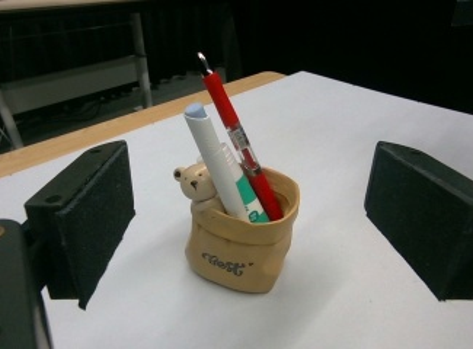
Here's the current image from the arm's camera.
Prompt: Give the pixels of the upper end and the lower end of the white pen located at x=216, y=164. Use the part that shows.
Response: x=192, y=104 and x=240, y=223

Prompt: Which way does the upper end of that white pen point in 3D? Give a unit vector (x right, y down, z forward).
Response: (-0.27, -0.74, -0.62)

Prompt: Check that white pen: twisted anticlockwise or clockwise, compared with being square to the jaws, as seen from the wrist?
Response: Anticlockwise.

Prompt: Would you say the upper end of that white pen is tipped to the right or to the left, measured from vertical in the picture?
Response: Left.

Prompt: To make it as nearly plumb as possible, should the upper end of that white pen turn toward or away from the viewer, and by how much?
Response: Turn it 4 degrees away from the viewer.

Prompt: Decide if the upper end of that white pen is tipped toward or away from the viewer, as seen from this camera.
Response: Toward.

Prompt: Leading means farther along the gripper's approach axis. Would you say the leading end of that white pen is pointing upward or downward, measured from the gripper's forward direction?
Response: Down.

